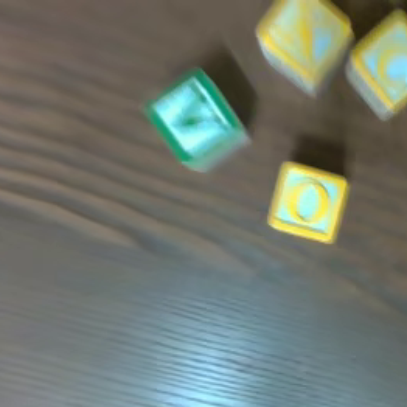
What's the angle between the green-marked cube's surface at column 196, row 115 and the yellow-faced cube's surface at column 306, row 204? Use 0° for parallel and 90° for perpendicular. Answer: 1 degree
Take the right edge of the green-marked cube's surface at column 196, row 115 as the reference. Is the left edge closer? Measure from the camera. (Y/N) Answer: N
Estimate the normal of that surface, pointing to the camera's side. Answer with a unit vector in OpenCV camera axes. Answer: [-0.19, 0.05, -0.98]
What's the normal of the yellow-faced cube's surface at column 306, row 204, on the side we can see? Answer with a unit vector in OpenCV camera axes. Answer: [-0.21, 0.04, -0.98]
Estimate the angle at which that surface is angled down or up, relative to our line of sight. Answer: down by 2 degrees
